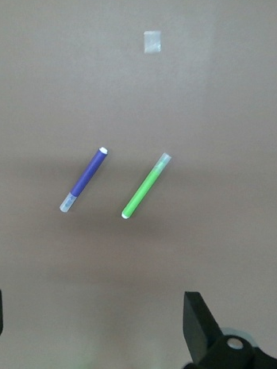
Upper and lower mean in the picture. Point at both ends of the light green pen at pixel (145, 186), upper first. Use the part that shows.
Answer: (168, 154) and (123, 217)
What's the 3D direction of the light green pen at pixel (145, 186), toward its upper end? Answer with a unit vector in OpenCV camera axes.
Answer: (0.57, -0.81, -0.17)
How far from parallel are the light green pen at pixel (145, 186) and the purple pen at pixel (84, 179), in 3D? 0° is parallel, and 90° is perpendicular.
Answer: 3°
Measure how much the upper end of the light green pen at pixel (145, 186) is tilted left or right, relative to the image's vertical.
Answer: 35° right
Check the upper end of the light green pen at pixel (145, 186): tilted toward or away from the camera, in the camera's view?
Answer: Toward
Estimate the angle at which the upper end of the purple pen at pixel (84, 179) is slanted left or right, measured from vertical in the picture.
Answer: 35° right
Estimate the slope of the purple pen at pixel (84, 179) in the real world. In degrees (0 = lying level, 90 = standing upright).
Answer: 1°
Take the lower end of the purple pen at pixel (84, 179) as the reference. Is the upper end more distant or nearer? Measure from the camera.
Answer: Nearer
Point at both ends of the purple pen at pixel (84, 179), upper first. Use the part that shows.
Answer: (105, 148) and (62, 211)
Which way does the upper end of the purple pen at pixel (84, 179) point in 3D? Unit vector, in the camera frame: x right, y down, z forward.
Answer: (0.59, -0.78, -0.20)
